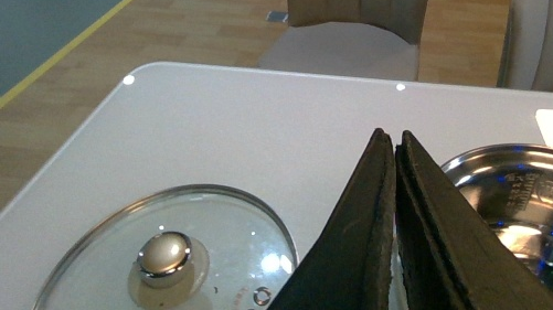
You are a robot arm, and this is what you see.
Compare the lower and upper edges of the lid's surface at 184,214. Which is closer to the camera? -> The lower edge.
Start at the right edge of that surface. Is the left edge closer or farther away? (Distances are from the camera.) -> Farther away.
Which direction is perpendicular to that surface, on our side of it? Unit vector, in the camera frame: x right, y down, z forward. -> [-0.09, -0.73, -0.67]
